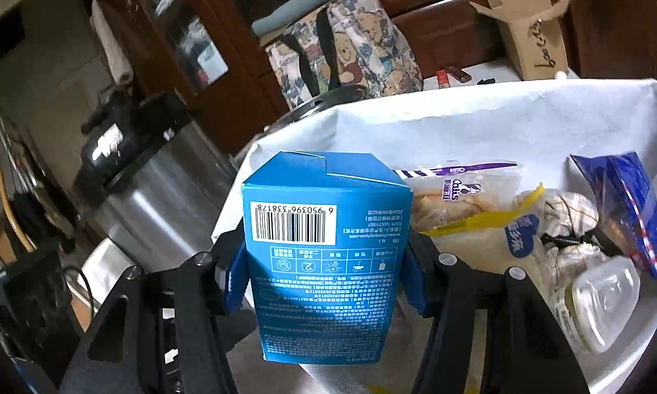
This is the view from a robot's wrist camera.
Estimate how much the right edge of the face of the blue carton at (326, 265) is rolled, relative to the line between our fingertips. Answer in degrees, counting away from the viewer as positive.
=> -1
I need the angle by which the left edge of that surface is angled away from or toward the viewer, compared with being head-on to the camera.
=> 0 deg
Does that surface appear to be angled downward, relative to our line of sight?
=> Yep
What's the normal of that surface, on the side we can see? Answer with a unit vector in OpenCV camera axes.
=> [0.00, 0.29, -0.96]
